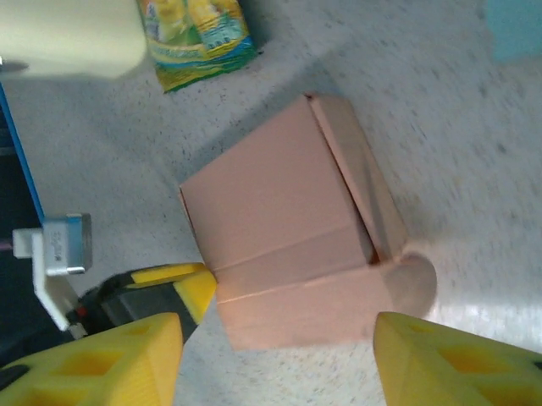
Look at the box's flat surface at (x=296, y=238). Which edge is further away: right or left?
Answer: Left.
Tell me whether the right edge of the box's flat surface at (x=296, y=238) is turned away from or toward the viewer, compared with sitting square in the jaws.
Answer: Toward.
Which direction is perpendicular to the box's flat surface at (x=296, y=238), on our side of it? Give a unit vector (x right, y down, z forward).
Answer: x=-0.65, y=0.14, z=-0.75
